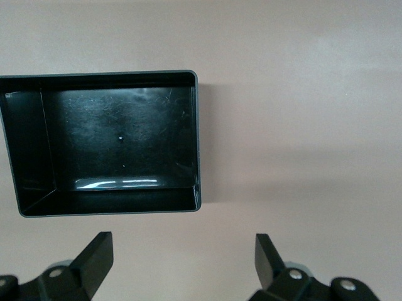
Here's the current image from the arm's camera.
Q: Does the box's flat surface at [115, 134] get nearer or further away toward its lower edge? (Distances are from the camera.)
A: further away
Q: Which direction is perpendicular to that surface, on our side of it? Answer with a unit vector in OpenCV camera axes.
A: [0.01, 0.20, -0.98]
